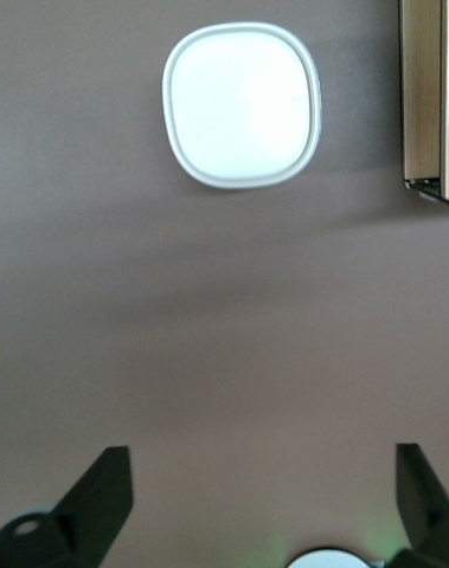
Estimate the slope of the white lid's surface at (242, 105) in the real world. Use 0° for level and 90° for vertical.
2 degrees

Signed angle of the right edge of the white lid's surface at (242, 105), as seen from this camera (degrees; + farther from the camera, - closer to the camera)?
-4

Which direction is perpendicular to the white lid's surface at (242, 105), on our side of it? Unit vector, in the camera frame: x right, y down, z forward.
(-0.11, 0.28, -0.95)

